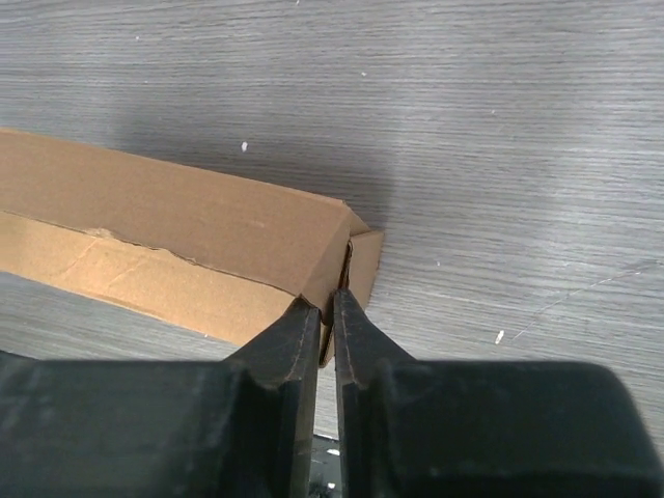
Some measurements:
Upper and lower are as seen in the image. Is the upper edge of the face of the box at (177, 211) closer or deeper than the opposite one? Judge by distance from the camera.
Deeper.
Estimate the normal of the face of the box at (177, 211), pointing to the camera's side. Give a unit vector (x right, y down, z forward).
[-0.06, -0.56, -0.82]
